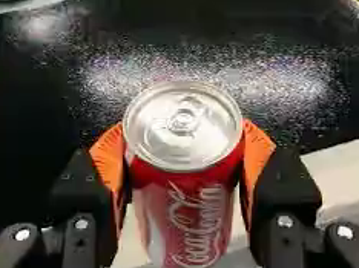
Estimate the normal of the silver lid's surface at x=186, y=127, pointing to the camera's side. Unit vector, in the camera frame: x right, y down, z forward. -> x=-0.02, y=-0.56, z=-0.83
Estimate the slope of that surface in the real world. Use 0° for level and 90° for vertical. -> 4°
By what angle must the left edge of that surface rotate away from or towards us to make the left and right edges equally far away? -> turn it 1° towards us
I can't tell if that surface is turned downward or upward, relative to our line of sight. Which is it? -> up
